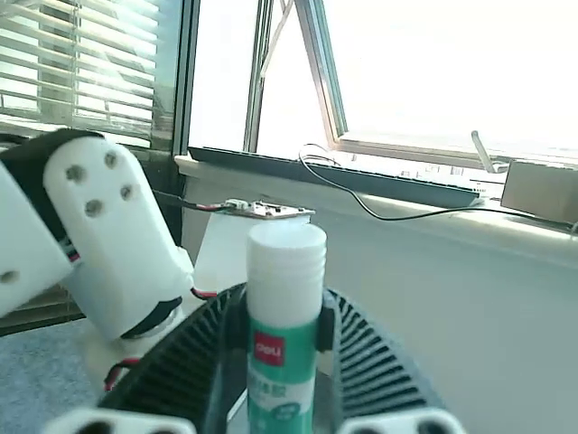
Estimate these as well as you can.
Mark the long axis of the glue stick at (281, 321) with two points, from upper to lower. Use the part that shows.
(282, 222) and (281, 433)
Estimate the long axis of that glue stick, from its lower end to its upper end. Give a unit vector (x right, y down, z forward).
x=0.01, y=-0.96, z=-0.28
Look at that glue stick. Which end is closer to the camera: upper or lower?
Upper.
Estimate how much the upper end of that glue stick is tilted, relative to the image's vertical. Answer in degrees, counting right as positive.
0
